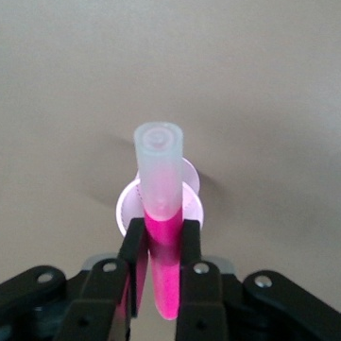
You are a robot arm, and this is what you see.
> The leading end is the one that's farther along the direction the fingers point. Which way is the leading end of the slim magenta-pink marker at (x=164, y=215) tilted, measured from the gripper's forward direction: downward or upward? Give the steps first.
Ends: lower (x=169, y=319); upper (x=159, y=122)
Axis, upper to lower (right, down, forward): [0.02, 0.69, 0.72]
Fingers: [0.05, -0.23, 0.97]
Result: down
